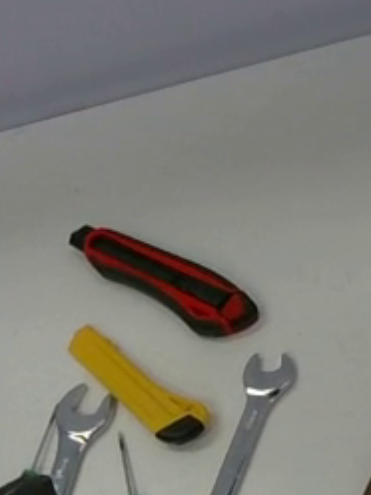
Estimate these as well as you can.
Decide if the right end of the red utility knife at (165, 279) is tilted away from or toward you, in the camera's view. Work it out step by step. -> Ends: right (254, 325); left (72, 232)
Axis, left to right (right, down, forward): [0.73, 0.34, -0.59]
Result: Toward.
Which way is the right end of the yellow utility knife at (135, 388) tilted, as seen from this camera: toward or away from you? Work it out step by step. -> Ends: right (195, 441); left (74, 335)
Axis, left to right (right, down, forward): [0.60, 0.40, -0.69]
Result: Toward.
